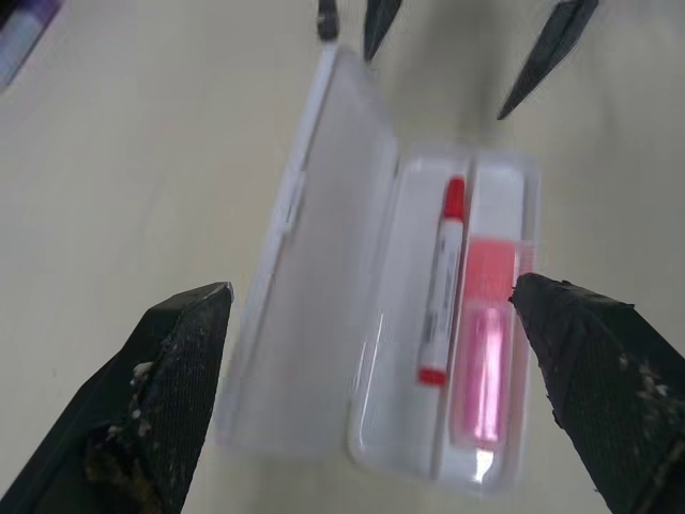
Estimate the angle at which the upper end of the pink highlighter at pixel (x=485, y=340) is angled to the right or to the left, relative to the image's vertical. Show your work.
Ends: upper (x=489, y=240); lower (x=479, y=448)
Result: right by 3 degrees

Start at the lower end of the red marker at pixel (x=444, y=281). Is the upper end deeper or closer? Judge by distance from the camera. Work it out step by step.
Ends: upper (x=458, y=178); lower (x=428, y=385)
Axis, lower to upper (right, down, forward): [0.21, -0.91, 0.35]
Result: deeper

